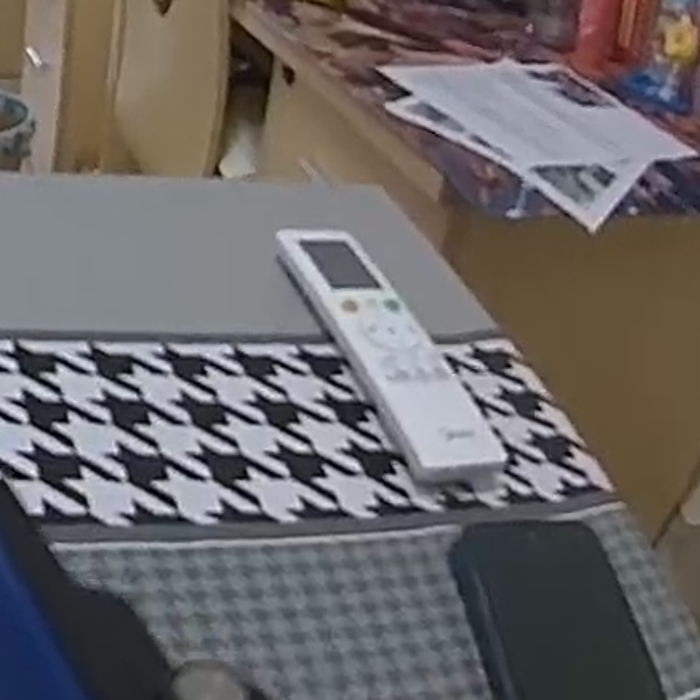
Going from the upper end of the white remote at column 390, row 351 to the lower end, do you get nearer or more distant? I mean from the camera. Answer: Nearer
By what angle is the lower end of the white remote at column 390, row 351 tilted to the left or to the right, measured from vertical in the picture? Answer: 33 deg right
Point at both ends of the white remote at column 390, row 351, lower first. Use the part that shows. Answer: column 474, row 490 and column 297, row 216
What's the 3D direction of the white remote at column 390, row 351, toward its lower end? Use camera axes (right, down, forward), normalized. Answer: (0.40, 0.59, -0.70)
